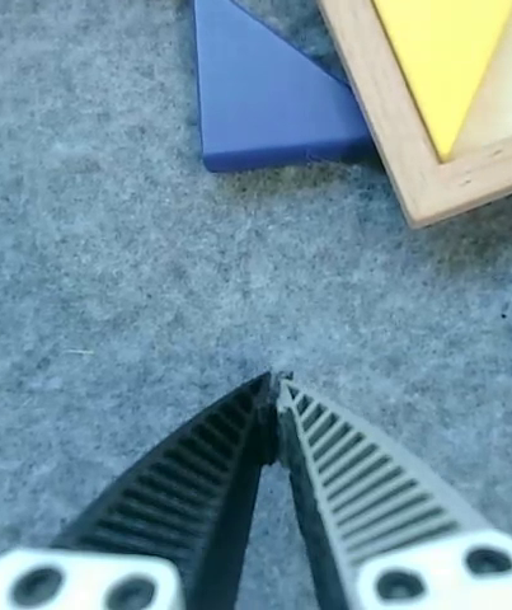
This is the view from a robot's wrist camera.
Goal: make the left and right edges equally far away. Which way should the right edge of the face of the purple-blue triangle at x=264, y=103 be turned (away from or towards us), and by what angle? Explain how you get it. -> Normal (right, down, forward): x=-0.25, y=-0.06, z=-0.97
Result: Turn it 14° away from us.
